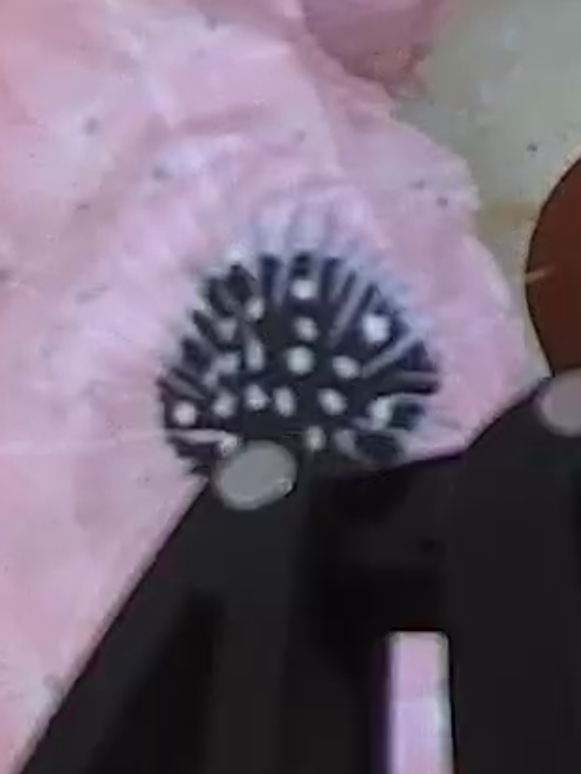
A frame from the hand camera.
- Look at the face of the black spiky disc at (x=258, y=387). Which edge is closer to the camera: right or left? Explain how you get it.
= Normal (right, down, forward): (-0.37, -0.39, -0.84)
Result: the right edge
